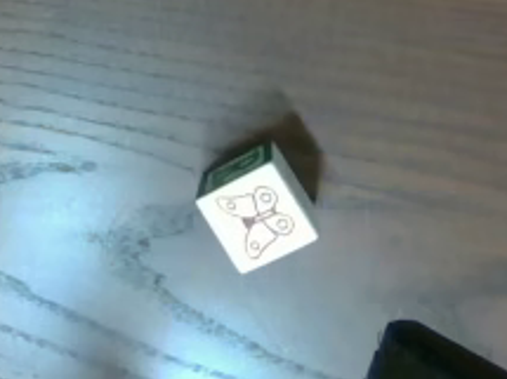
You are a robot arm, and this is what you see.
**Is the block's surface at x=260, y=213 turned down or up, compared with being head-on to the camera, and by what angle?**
21° down

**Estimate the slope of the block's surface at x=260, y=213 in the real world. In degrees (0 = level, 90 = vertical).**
2°

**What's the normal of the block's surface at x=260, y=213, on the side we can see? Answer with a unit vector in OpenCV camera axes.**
[-0.03, 0.33, -0.94]

